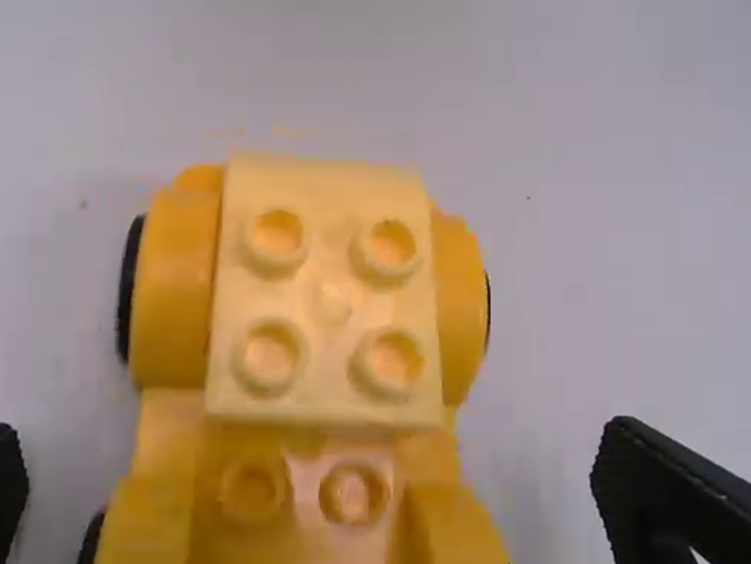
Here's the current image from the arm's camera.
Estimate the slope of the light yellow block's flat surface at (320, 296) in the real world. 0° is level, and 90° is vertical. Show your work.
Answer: Normal (right, down, forward): (0.24, -0.33, -0.91)
Up: (0.26, -0.34, -0.91)
Result: 1 degree
